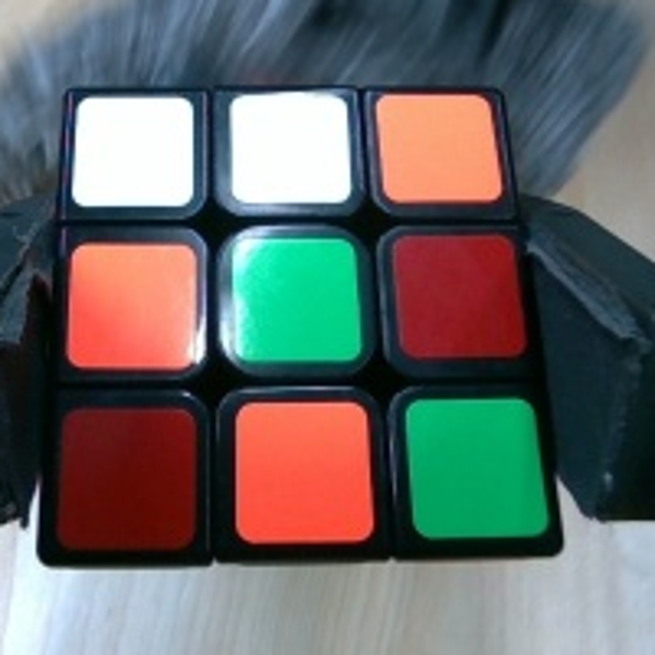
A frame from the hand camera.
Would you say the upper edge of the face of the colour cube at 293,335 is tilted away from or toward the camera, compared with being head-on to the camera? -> Away.
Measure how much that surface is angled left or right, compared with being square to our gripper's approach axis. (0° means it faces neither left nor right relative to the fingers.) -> 1° left.
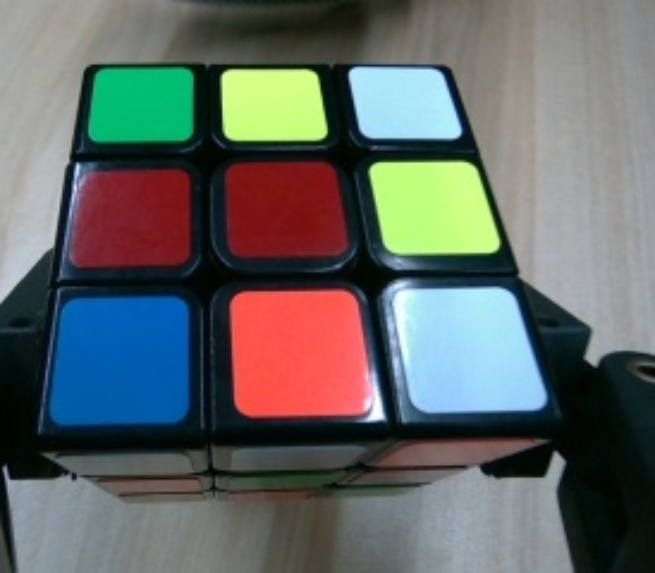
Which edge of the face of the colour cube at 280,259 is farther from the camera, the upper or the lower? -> Upper.
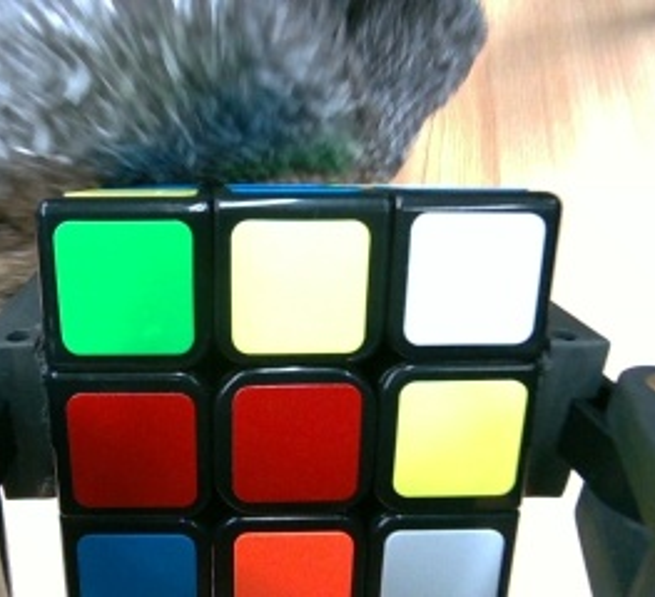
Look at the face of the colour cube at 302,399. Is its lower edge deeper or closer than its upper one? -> Deeper.
